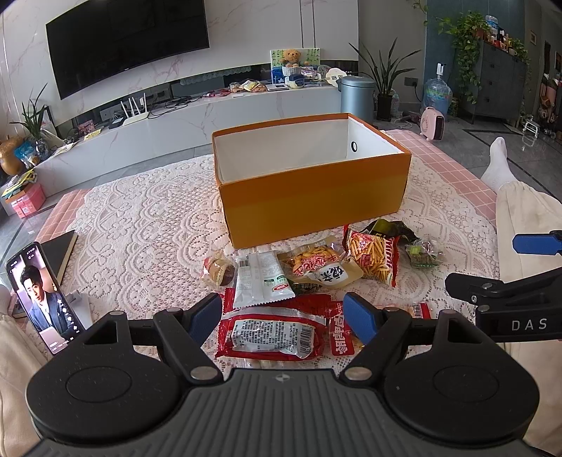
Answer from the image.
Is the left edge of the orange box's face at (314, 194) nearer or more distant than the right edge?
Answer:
Nearer
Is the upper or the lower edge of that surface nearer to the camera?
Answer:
Upper
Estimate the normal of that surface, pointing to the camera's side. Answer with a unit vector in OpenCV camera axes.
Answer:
x=0.26, y=0.63, z=-0.73
